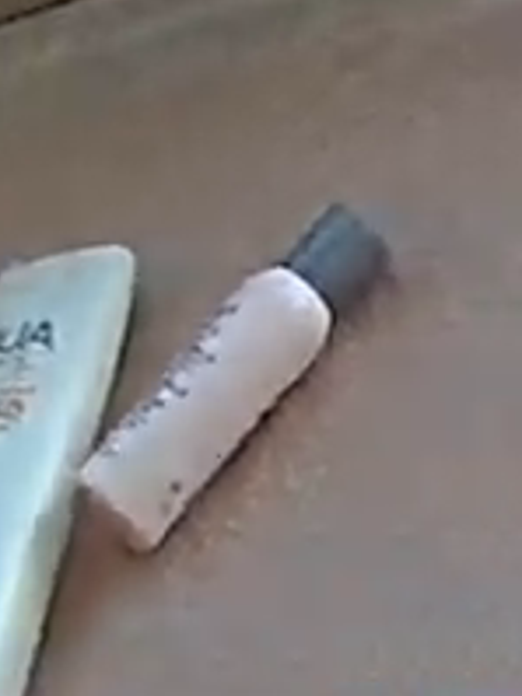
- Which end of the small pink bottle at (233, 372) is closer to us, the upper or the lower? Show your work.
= Ends: upper (369, 224); lower (103, 525)
Axis, lower to upper (right, down, forward): [0.66, -0.70, 0.27]
Result: the lower end
